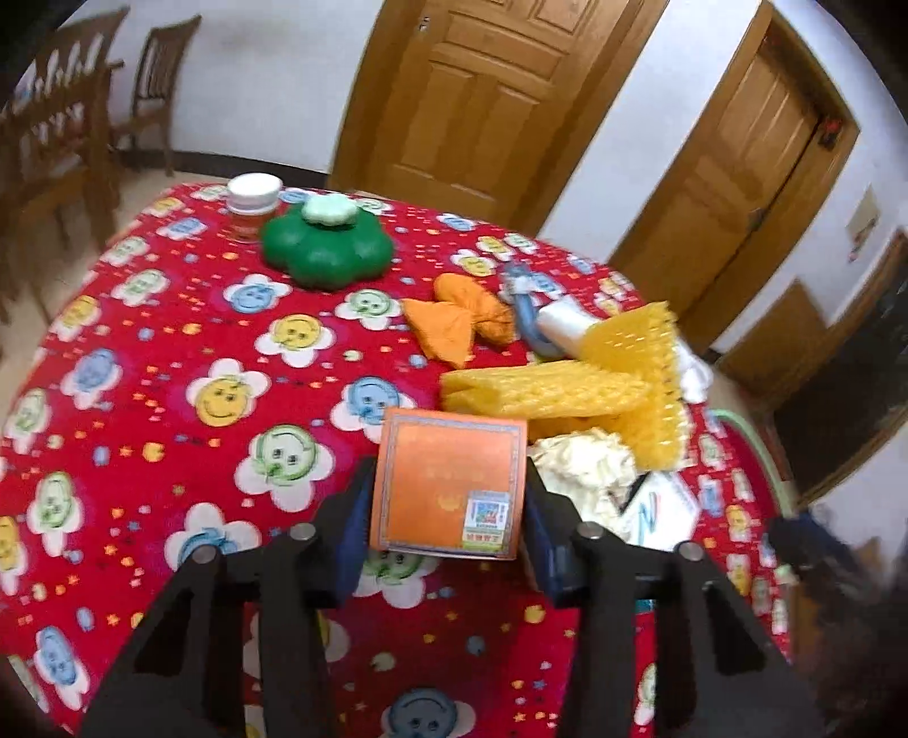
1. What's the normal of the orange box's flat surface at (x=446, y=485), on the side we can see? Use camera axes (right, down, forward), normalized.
[0.06, -0.32, -0.95]
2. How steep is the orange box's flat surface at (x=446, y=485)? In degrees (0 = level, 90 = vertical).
28°.
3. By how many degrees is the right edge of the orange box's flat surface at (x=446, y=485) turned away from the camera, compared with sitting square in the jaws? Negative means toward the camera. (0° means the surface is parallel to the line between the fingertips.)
2
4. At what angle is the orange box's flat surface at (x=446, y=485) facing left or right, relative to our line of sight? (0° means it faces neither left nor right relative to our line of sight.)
2° right.
